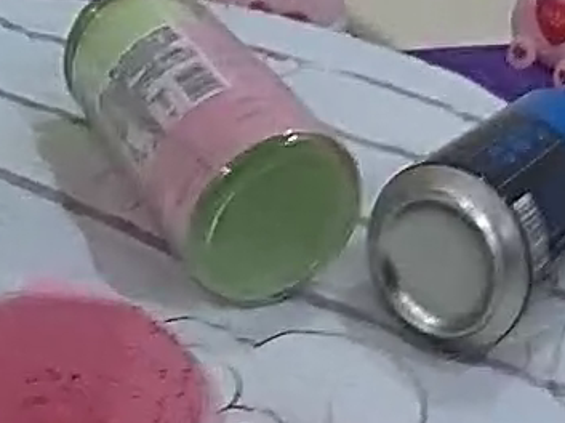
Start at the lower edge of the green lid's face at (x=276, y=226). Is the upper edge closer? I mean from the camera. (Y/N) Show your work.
Normal (right, down, forward): (0.49, 0.48, -0.72)
Result: Y
